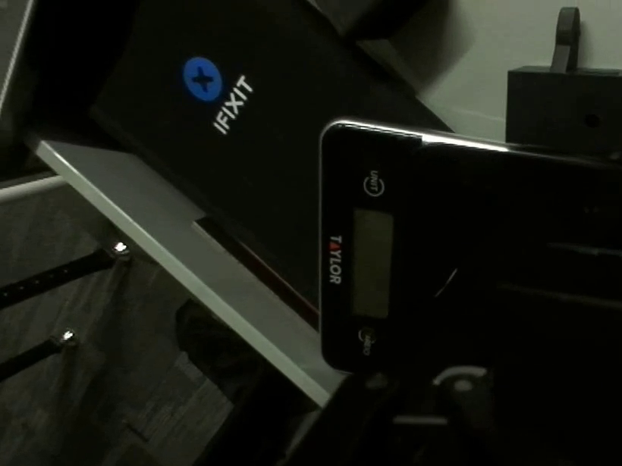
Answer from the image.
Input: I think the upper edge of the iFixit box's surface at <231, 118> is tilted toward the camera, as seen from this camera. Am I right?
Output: Yes.
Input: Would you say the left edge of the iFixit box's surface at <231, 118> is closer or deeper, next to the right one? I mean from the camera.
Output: Deeper.
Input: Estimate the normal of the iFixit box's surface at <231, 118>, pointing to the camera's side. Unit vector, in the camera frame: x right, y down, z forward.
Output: [-0.49, 0.31, -0.82]
